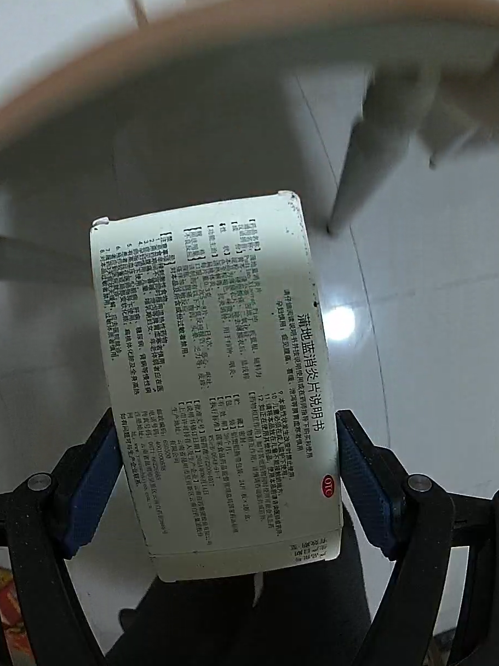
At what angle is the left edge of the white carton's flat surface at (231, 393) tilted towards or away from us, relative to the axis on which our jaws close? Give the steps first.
Normal (right, down, forward): (0.05, -0.01, -1.00)
Line between the fingertips: (1.00, 0.00, 0.06)
Result: Away from us by 1 deg.
